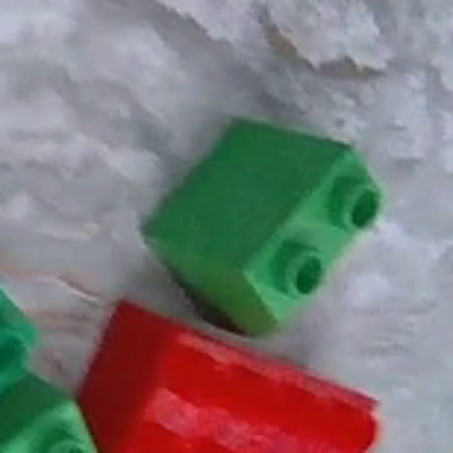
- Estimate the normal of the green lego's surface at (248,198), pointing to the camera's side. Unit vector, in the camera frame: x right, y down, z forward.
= x=-0.40, y=-0.63, z=-0.67
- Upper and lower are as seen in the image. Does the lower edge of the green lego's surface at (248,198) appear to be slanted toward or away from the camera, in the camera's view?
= toward
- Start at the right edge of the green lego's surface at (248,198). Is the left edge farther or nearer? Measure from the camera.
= farther
